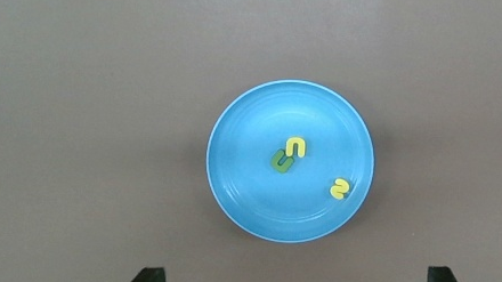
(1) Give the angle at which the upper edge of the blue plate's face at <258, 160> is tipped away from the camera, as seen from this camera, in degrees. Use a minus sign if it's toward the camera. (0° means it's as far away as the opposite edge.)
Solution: -14
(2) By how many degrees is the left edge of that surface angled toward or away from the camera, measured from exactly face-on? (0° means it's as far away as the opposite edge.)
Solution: 5 degrees away from the camera.
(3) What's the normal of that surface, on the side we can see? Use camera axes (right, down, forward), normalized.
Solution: x=-0.10, y=0.19, z=-0.98
